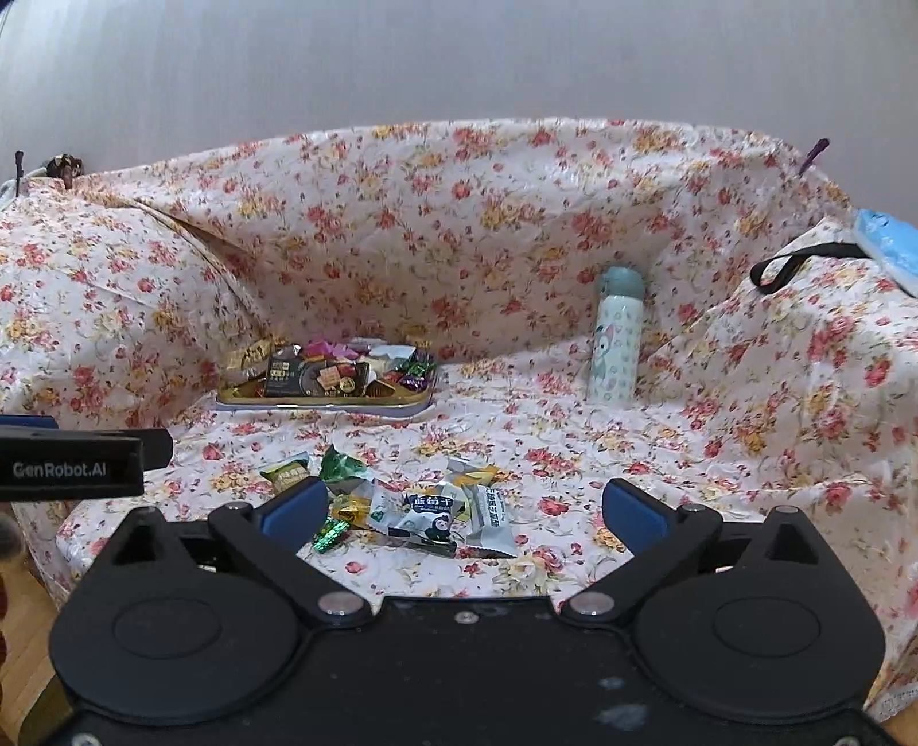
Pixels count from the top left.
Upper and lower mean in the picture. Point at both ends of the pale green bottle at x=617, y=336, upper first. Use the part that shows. x=623, y=265 and x=608, y=407
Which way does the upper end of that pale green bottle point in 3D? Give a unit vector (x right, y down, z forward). [0.12, -0.99, -0.01]
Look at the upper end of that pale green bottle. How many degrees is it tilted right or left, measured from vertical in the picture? 6° right.
